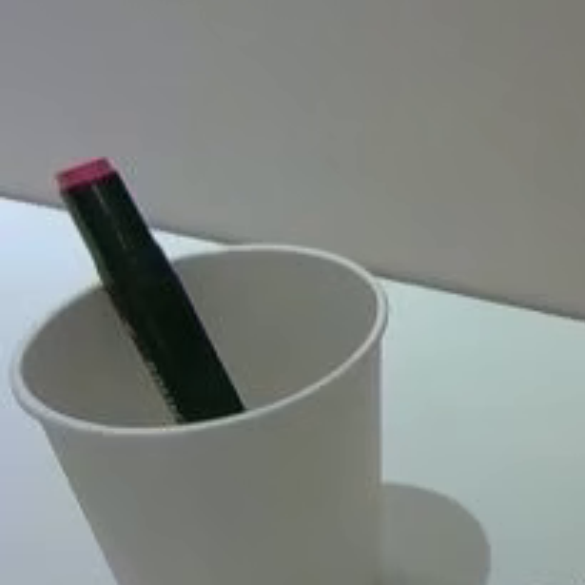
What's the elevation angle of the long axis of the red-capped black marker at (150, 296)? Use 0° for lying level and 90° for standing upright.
62 degrees.
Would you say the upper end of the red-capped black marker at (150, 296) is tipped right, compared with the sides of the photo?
No.
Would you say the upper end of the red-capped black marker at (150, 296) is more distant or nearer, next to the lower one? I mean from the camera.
Nearer.
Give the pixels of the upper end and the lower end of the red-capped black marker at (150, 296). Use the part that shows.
(80, 165) and (217, 422)
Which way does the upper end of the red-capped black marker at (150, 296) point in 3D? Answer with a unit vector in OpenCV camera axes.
[-0.40, -0.88, -0.24]
